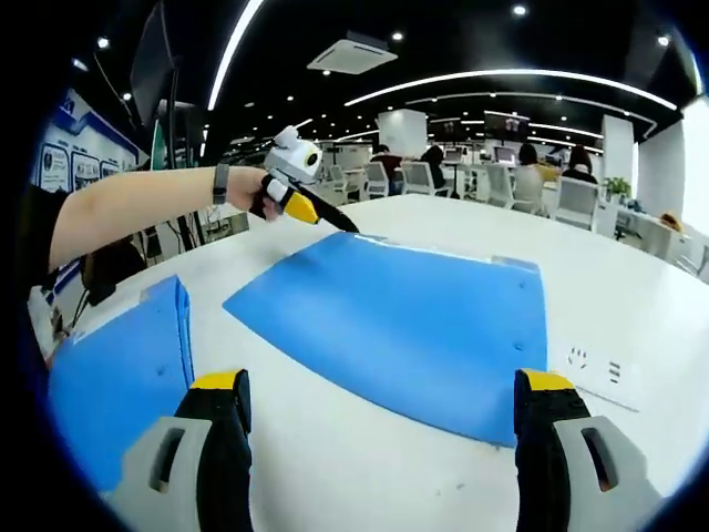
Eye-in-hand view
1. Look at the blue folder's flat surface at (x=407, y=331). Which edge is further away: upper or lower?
Upper.
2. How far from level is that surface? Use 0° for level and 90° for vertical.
0°.
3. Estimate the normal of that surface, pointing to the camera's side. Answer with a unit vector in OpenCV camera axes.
(-0.14, -0.88, -0.46)
